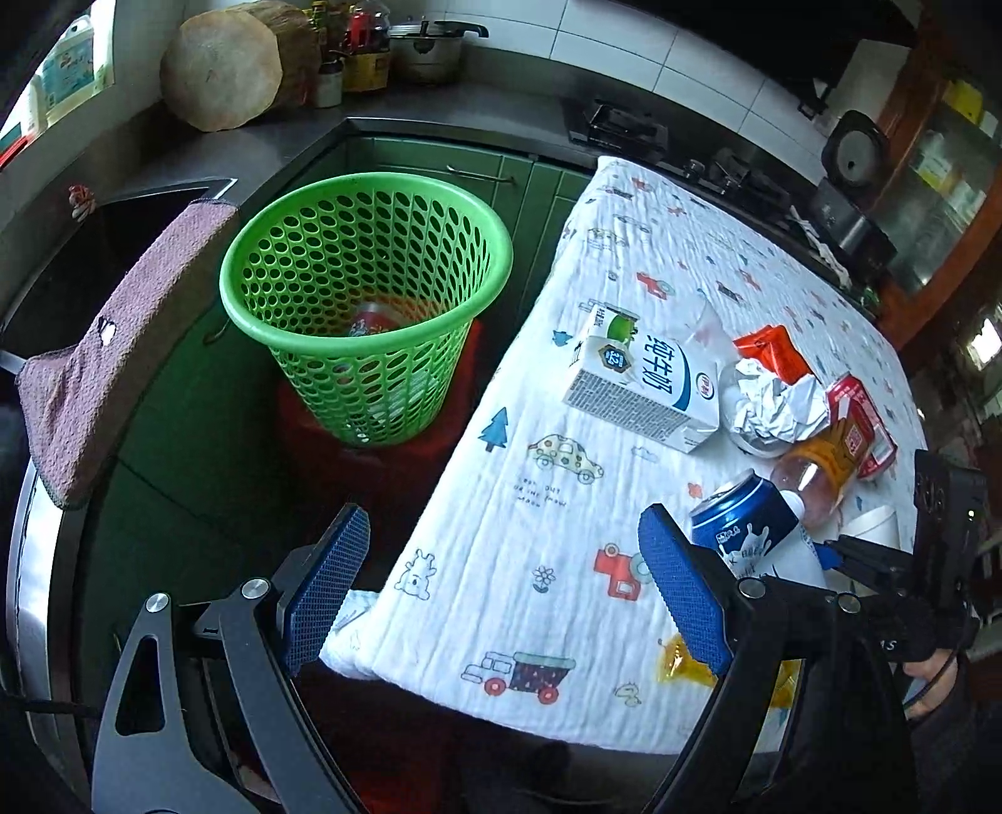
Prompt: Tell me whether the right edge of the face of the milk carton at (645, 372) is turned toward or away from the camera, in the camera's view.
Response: away from the camera

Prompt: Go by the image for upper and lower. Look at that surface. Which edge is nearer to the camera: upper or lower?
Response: the lower edge

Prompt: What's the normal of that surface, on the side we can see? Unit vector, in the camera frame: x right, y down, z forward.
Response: [0.21, -0.50, -0.84]

